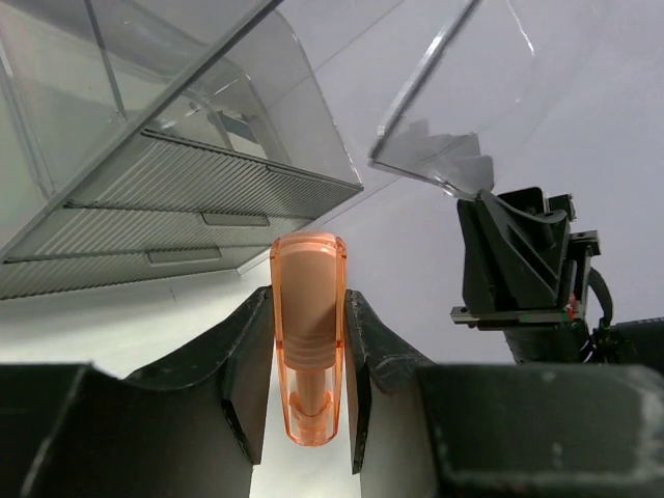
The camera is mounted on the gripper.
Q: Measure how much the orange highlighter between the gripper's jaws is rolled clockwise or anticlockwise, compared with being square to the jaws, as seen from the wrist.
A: Anticlockwise by 1°
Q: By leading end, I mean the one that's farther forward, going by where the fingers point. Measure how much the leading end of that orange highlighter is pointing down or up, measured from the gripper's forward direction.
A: Up by 57°
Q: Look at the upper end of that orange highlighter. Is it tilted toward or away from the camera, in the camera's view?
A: Toward
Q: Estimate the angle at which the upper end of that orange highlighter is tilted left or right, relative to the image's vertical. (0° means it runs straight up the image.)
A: Left by 2°
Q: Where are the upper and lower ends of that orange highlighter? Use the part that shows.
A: (304,232) and (312,446)
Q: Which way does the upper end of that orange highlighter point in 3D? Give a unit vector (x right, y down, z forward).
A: x=-0.01, y=-0.96, z=-0.29
